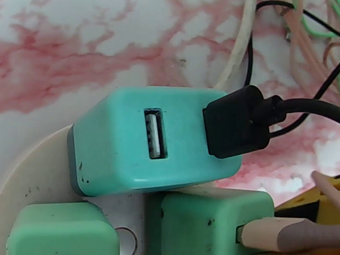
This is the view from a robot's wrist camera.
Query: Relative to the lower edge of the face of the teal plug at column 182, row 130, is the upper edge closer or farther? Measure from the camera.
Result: farther
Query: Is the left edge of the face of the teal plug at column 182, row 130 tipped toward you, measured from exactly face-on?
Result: yes
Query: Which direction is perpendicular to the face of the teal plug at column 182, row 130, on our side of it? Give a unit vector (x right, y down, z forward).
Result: x=0.38, y=-0.21, z=-0.90
